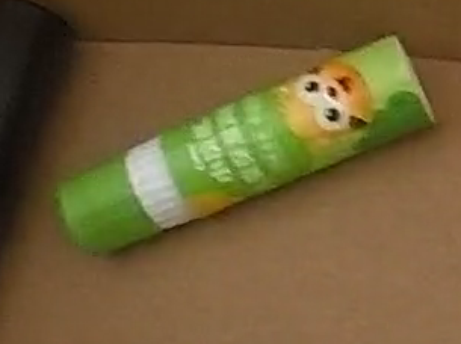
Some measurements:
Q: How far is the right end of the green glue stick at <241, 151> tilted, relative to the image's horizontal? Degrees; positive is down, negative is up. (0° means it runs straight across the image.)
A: -23
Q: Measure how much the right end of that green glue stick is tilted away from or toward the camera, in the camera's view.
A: Toward by 12 deg.
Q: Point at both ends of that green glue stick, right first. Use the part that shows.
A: <420, 77> and <62, 230>
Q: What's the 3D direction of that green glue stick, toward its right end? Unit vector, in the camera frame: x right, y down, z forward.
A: x=0.89, y=-0.40, z=-0.21
